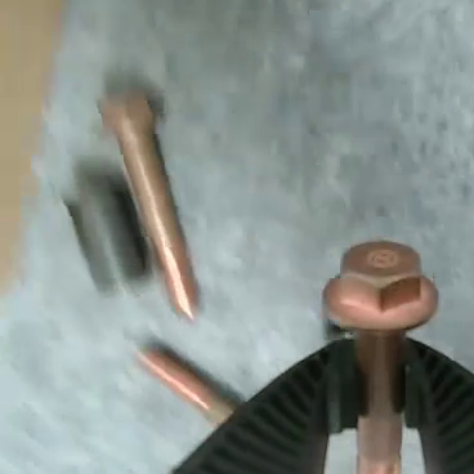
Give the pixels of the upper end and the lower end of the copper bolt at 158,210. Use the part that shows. 121,95 and 192,318
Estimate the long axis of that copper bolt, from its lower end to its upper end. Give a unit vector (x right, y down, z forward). x=-0.23, y=-0.93, z=-0.29
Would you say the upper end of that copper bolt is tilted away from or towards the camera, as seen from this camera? Towards the camera.
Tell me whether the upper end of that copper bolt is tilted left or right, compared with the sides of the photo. Left.
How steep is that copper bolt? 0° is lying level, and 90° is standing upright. 5 degrees.
